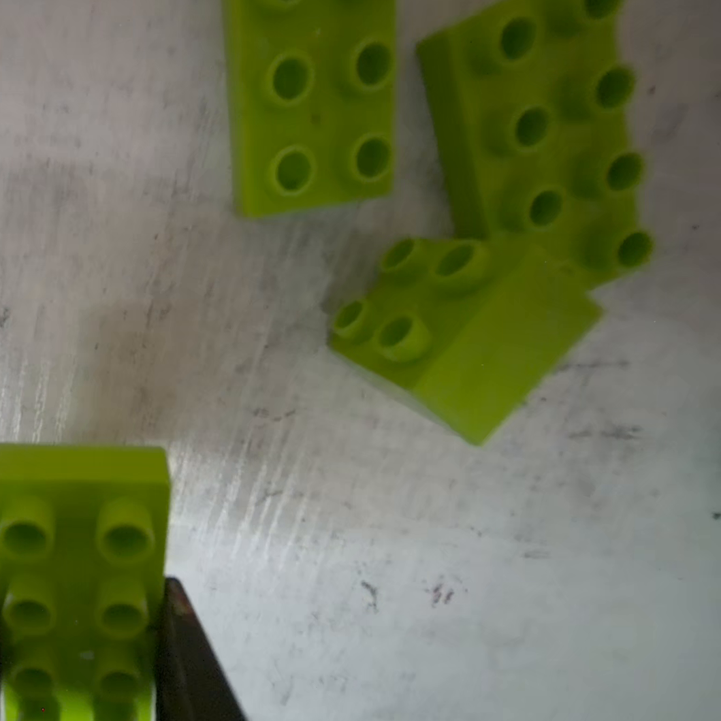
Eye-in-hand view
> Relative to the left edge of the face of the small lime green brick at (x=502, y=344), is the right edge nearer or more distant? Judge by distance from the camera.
more distant
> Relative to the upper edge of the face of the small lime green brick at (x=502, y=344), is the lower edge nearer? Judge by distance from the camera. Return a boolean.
false
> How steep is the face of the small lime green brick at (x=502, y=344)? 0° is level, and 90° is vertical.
0 degrees
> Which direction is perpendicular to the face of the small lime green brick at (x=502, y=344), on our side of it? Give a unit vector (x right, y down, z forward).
(0.53, 0.25, -0.81)
